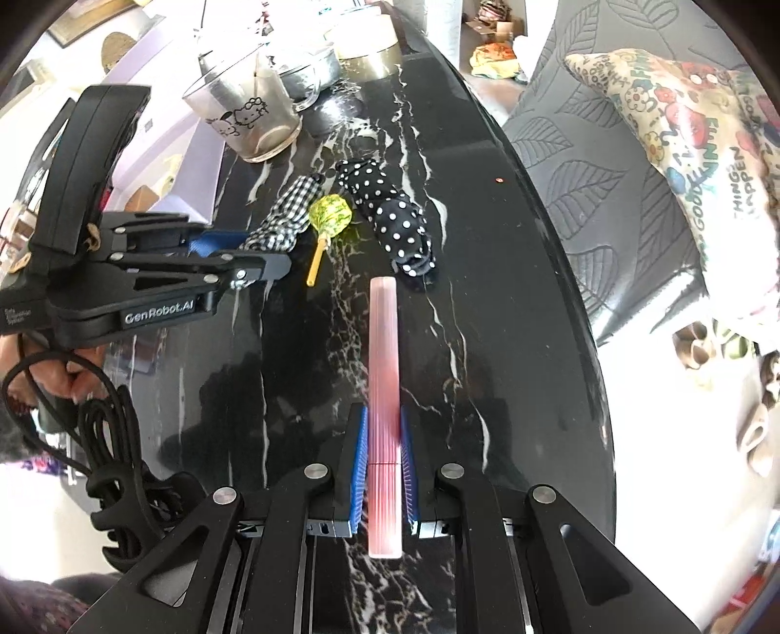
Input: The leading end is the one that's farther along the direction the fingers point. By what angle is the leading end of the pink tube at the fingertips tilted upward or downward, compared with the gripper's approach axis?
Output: 48 degrees upward
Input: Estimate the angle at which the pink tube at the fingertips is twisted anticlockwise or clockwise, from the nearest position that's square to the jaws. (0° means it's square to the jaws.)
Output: 1 degree anticlockwise
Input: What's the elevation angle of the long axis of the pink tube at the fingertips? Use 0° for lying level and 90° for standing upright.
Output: 10 degrees
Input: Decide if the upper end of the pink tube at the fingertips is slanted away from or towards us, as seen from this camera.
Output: Away from us
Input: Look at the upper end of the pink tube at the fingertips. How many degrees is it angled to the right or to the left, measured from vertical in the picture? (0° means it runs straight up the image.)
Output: 0 degrees
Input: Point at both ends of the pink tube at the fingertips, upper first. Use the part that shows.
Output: (383, 277) and (385, 558)
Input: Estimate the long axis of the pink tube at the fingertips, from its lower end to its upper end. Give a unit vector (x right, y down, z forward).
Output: (-0.02, -0.86, 0.51)
